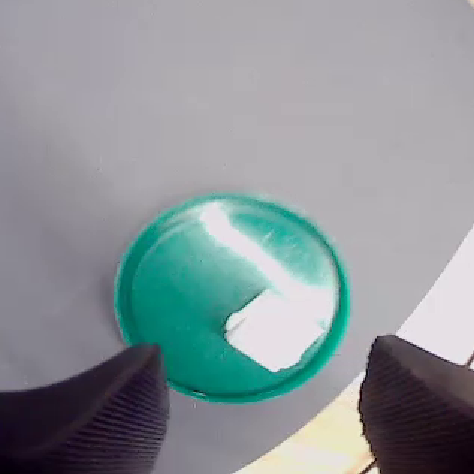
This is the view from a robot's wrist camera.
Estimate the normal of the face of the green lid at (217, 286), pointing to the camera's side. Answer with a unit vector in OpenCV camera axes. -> x=0.09, y=0.09, z=-0.99
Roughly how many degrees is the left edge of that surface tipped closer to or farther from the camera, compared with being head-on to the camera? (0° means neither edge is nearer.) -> Closer to the camera by 3°.
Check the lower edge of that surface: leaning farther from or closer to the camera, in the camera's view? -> Farther from the camera.
